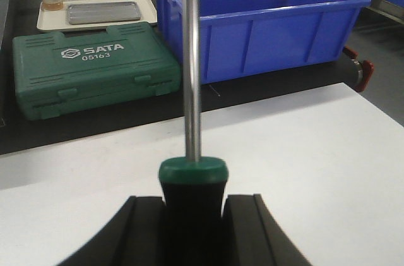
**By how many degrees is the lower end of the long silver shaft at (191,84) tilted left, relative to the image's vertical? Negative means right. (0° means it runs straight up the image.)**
-1

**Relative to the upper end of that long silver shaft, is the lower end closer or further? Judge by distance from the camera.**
Closer

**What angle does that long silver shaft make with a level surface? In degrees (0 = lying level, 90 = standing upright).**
39°

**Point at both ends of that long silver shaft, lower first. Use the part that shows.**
(193,161) and (189,0)

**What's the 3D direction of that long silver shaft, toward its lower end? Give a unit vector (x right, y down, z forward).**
x=0.03, y=0.99, z=-0.16

